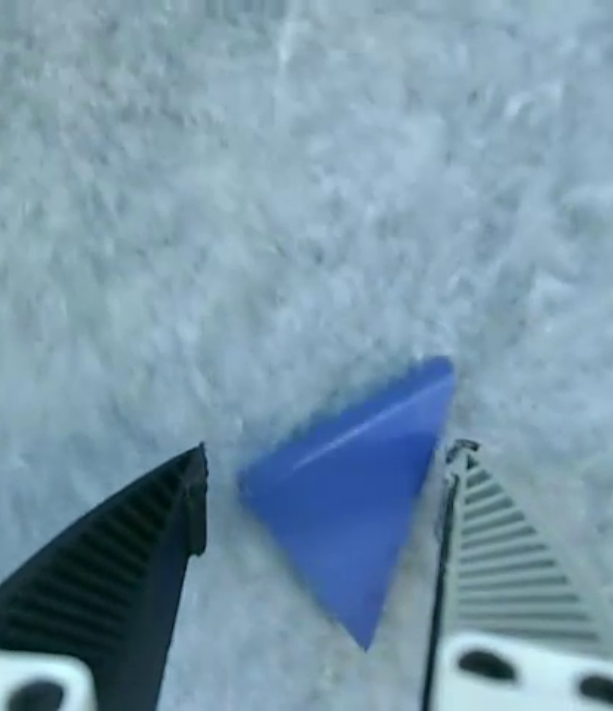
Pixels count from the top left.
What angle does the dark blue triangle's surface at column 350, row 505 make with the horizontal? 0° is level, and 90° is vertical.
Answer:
2 degrees
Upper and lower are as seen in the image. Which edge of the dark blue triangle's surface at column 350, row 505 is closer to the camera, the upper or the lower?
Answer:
the upper edge
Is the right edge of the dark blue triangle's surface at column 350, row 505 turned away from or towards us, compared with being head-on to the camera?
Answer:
away from us
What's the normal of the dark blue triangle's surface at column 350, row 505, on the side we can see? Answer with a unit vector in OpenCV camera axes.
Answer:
[0.09, 0.38, -0.92]
